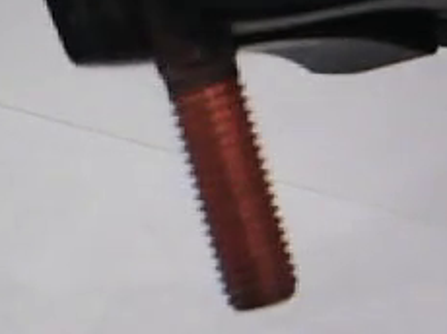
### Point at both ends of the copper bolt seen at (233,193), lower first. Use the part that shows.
(263,307) and (202,77)

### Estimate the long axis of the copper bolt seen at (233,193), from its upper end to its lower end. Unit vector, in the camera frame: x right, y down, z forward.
x=0.26, y=0.96, z=0.10

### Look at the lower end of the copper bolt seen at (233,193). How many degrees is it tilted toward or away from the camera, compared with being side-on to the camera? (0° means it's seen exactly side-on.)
Away from the camera by 7°

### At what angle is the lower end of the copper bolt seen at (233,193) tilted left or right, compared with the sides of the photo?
Right by 15°

